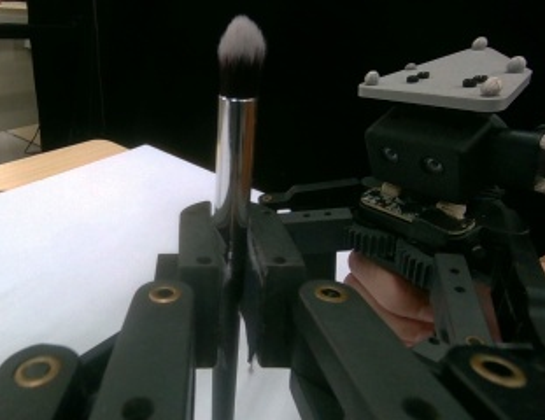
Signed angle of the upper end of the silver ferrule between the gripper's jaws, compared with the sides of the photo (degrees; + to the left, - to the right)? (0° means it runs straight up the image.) -3
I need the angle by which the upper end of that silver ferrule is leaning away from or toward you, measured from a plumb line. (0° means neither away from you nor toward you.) 7 degrees away
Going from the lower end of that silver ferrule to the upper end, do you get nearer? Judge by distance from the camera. yes
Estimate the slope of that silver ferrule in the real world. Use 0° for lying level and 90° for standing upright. 78 degrees
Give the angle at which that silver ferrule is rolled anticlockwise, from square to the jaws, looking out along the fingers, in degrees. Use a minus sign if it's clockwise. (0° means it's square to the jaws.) 0
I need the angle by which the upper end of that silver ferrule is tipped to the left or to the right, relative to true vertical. 10 degrees left
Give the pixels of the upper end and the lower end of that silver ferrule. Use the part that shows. (239, 97) and (231, 245)
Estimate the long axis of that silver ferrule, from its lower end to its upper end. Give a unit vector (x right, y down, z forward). [0.08, -0.93, -0.35]
